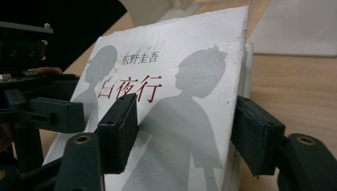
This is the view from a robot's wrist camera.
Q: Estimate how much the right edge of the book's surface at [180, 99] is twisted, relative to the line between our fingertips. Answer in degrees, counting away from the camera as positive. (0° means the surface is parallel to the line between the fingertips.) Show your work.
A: Normal (right, down, forward): x=-0.47, y=-0.37, z=-0.80
Line between the fingertips: x=1.00, y=0.01, z=0.01
Result: -29
